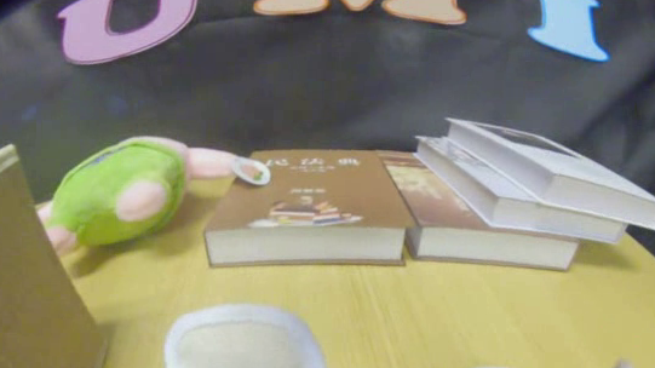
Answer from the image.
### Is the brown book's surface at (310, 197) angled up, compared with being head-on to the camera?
Yep.

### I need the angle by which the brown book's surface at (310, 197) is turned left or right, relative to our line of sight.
1° right.

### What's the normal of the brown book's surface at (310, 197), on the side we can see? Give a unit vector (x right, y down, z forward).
x=0.03, y=-0.94, z=-0.34

